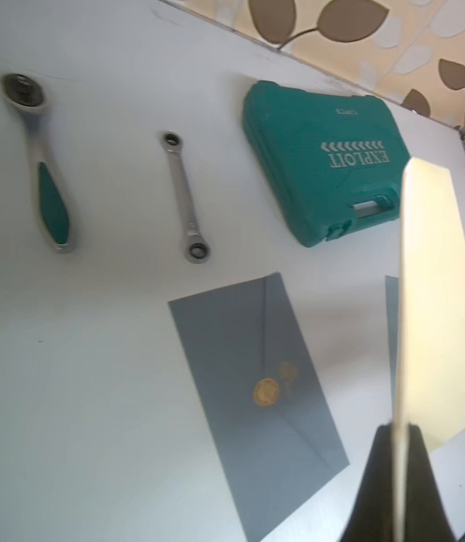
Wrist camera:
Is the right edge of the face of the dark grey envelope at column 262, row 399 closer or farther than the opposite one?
farther
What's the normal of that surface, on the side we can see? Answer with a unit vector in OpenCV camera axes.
(0.21, -0.33, -0.92)
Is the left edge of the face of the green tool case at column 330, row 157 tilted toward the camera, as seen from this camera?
yes
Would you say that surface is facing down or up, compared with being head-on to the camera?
up
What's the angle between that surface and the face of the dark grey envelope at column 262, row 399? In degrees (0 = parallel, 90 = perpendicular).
1°
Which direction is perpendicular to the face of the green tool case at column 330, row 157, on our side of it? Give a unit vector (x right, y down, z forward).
(0.21, -0.31, -0.93)
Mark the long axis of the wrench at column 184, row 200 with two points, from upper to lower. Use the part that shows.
column 168, row 132 and column 198, row 263
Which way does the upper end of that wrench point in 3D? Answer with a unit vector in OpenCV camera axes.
(-0.22, -0.93, 0.31)
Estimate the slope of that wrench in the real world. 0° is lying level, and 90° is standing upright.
1°
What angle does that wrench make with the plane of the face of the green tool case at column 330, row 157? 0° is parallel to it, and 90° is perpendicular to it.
2°
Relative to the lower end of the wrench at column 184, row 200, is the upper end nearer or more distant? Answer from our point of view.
more distant
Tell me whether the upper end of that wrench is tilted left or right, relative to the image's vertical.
left
